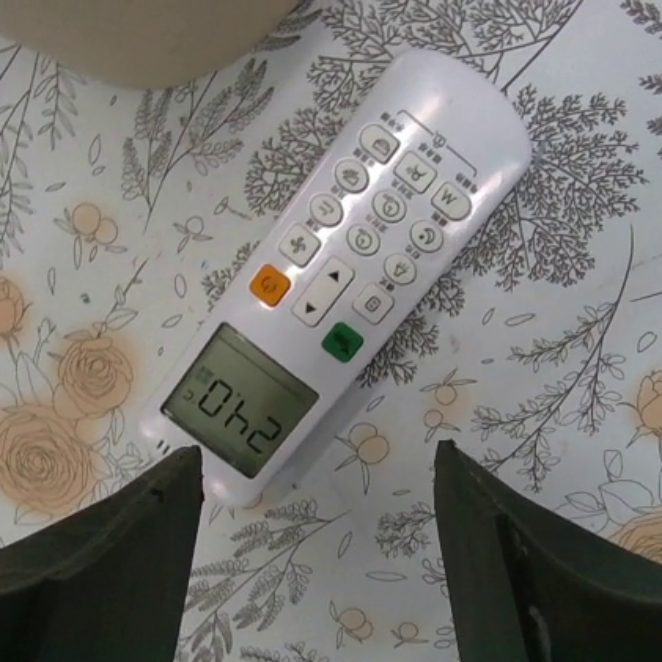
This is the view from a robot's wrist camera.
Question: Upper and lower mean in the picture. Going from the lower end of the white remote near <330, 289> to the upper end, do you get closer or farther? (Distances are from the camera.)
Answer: closer

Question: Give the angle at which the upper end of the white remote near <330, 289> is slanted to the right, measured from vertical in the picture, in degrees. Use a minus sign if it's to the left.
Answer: 38

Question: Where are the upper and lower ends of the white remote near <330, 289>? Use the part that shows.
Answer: <491, 84> and <182, 478>

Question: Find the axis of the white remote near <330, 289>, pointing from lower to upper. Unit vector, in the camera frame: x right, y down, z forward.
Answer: (0.61, -0.76, -0.21)

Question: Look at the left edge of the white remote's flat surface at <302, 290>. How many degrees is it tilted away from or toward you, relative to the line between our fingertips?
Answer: 7° away from me

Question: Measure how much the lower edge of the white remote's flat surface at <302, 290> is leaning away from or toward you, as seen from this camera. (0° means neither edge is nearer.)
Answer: 6° away from me

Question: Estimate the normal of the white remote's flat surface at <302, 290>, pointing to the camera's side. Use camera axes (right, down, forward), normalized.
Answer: (-0.11, 0.17, -0.98)

